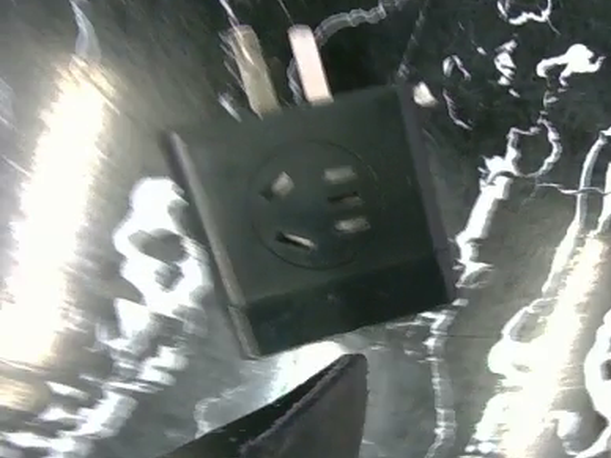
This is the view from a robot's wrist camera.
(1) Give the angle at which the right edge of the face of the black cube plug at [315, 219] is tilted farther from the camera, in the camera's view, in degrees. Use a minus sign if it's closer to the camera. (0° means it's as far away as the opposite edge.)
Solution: -1
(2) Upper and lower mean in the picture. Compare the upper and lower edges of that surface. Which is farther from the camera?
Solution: Lower
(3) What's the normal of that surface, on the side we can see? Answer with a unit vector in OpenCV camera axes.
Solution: [-0.03, 0.17, -0.98]
